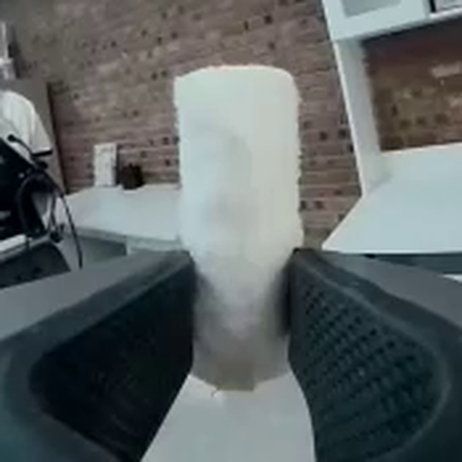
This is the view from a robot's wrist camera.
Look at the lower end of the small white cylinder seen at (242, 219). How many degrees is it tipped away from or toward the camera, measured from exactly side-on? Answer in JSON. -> {"direction": "away", "degrees": 19}
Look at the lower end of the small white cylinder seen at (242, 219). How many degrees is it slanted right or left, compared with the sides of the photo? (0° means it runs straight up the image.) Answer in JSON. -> {"direction": "none", "degrees": 0}
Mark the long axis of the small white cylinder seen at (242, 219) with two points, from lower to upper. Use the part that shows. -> (242, 389) and (242, 64)
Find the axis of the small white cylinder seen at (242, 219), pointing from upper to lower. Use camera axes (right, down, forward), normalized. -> [0.00, 0.95, 0.31]
